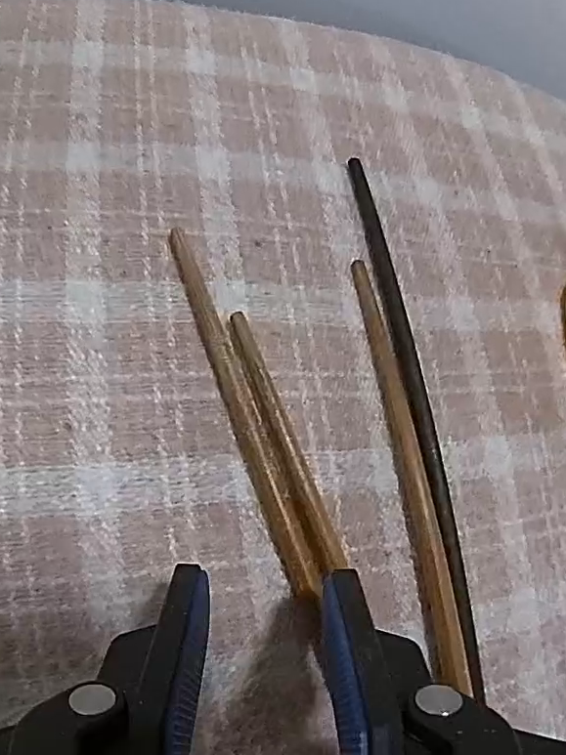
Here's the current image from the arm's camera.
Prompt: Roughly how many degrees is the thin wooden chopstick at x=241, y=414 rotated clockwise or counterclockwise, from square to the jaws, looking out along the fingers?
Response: counterclockwise by 22 degrees

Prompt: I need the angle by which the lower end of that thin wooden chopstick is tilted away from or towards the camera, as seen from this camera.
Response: towards by 14 degrees

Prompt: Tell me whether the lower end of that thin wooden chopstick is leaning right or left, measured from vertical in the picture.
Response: right

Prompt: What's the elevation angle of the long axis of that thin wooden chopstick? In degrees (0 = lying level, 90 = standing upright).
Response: 2 degrees

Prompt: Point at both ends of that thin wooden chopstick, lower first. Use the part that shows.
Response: x=310, y=600 and x=174, y=228

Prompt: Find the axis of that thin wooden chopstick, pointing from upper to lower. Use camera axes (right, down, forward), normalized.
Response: x=0.35, y=0.90, z=-0.25

